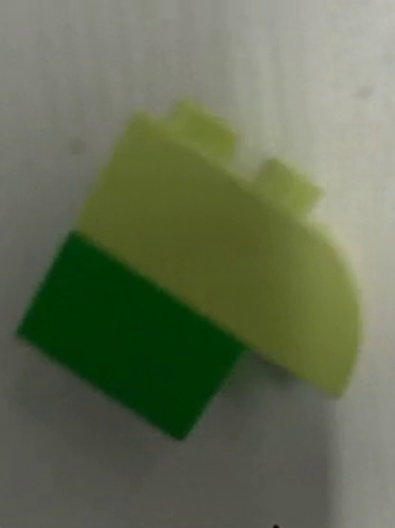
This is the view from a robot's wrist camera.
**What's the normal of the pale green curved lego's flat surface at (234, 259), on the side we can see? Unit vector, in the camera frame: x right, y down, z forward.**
[-0.07, 0.03, -1.00]

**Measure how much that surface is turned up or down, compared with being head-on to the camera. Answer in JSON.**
{"direction": "down", "degrees": 1}

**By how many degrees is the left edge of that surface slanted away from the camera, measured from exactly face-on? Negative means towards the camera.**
2

